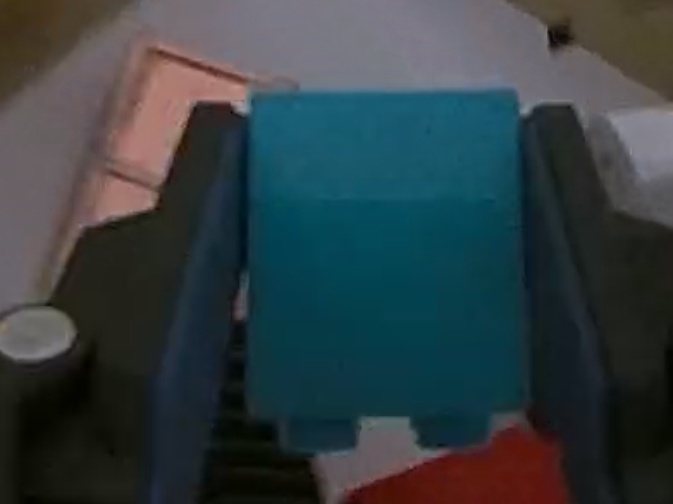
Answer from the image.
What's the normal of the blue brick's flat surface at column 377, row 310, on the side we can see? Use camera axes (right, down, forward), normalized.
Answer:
(-0.08, 0.23, -0.97)
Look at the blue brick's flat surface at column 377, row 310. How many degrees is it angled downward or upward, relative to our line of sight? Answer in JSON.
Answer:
{"direction": "down", "degrees": 17}
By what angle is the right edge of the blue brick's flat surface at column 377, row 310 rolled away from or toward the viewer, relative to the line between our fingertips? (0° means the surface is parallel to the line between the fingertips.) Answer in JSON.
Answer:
{"direction": "toward", "degrees": 3}
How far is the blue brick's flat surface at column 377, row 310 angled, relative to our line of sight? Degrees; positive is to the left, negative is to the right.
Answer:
3
